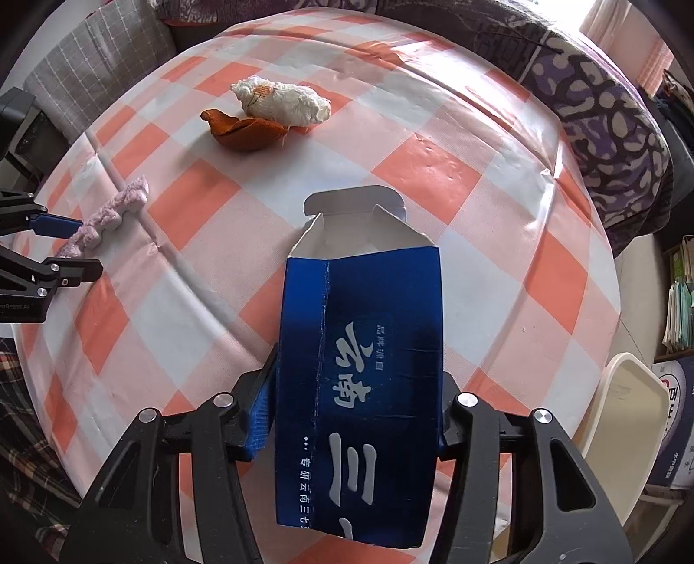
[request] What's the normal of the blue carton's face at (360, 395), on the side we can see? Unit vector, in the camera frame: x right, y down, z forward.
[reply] x=-0.18, y=-0.31, z=-0.93
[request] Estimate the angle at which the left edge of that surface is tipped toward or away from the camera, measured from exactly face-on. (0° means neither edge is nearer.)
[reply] Away by 8 degrees
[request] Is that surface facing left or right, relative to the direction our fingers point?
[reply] Left
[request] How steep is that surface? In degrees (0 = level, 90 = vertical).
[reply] 11 degrees
